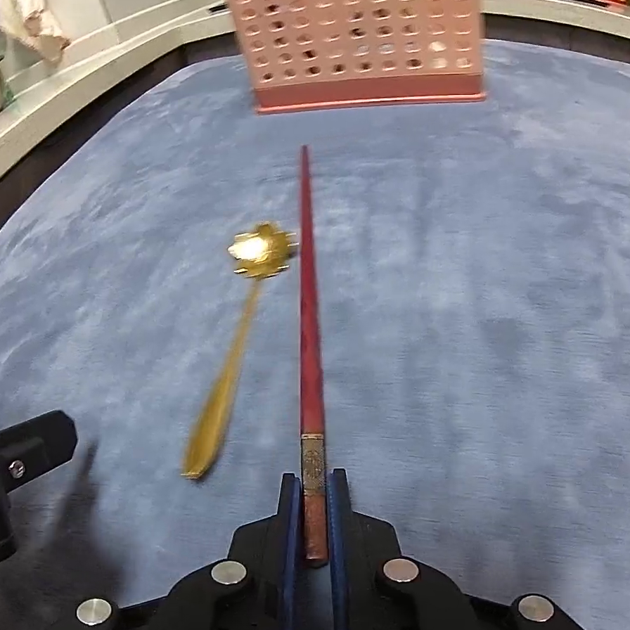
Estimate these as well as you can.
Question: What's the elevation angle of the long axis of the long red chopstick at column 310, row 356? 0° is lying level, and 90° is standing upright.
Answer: 1 degree

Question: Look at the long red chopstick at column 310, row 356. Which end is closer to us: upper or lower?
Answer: lower

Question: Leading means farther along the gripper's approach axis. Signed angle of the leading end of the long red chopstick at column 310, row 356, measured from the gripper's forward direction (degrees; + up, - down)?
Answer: 40

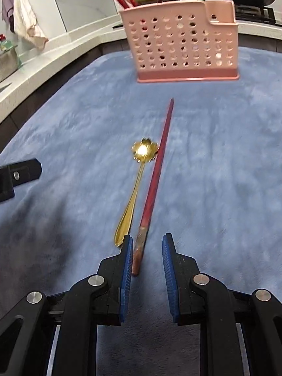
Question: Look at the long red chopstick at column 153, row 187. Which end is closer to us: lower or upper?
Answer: lower

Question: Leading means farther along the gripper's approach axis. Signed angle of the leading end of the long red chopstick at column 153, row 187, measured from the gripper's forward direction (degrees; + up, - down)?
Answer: 41

